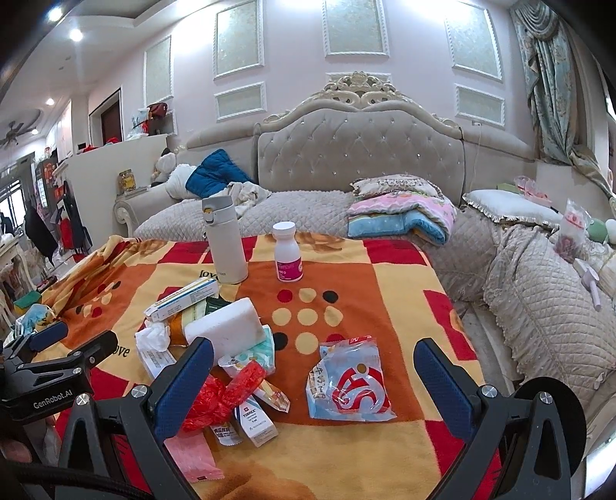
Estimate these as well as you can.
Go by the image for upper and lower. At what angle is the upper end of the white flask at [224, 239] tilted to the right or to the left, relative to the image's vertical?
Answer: 13 degrees left
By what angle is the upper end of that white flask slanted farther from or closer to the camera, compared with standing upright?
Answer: 1 degree closer
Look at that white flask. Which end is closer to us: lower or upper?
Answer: Upper
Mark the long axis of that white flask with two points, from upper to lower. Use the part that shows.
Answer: [215, 195] and [235, 283]
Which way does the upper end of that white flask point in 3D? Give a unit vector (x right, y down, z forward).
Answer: (-0.05, -0.88, -0.47)
